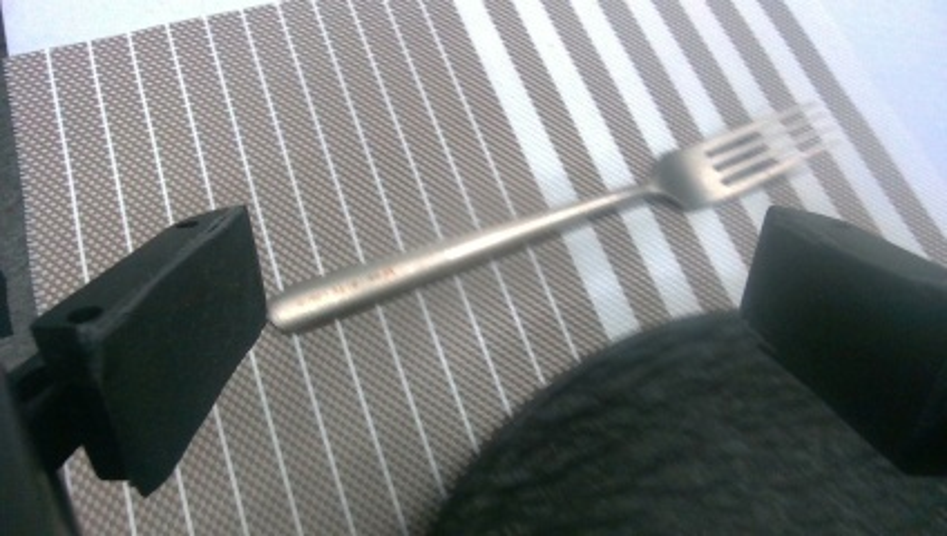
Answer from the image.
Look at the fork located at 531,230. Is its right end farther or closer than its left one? Farther
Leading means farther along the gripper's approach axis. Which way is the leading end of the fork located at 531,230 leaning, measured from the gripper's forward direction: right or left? Right
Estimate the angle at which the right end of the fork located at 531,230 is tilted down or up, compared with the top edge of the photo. 18° up
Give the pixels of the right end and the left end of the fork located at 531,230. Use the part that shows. 838,128 and 268,317
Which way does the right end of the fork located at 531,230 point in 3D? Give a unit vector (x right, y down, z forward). x=0.93, y=-0.32, z=0.19
